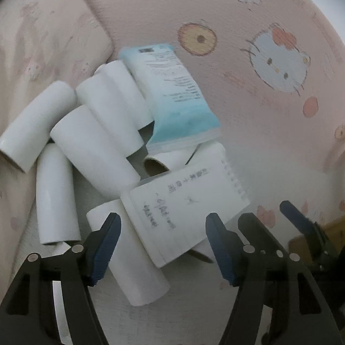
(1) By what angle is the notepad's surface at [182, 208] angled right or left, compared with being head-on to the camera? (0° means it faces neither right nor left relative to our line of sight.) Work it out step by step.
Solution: Normal (right, down, forward): x=0.37, y=-0.39, z=-0.84
Result: right by 25°
